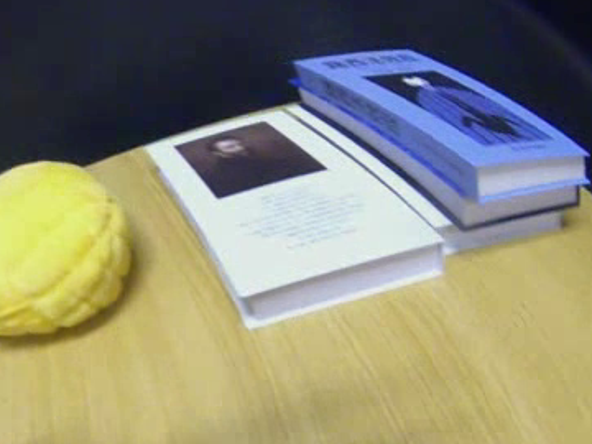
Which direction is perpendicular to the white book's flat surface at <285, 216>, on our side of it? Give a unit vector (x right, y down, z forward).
x=-0.09, y=-0.78, z=-0.62
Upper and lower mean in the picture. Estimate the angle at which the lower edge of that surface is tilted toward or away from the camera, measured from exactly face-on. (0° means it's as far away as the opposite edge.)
52 deg toward
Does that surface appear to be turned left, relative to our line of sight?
yes
